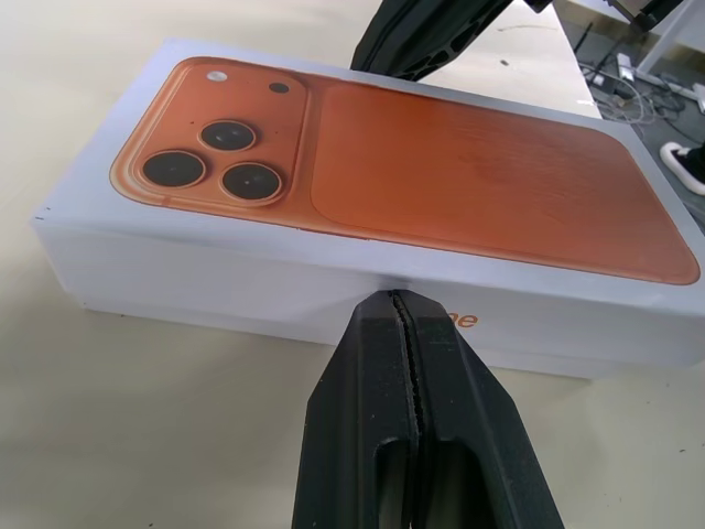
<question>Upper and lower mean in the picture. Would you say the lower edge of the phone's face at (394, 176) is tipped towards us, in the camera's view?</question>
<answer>yep</answer>
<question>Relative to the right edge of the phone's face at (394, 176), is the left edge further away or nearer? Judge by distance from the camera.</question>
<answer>nearer</answer>
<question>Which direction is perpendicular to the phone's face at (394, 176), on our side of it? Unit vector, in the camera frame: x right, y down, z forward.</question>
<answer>(0.16, -0.66, -0.73)</answer>
